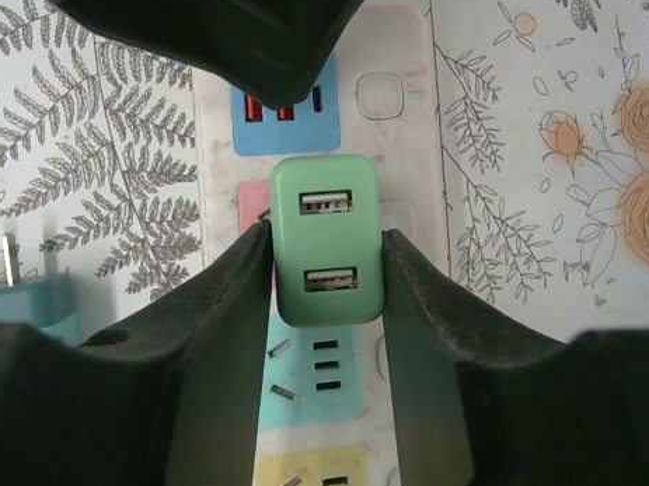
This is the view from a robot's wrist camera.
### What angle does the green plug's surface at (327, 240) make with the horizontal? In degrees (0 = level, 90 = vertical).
4 degrees

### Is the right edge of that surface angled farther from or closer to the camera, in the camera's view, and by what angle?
3 degrees farther

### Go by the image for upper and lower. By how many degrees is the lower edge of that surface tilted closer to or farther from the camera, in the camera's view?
3 degrees farther

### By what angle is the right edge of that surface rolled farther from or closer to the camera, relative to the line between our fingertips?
4 degrees farther

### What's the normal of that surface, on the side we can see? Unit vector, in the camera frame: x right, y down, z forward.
(0.05, 0.05, -1.00)

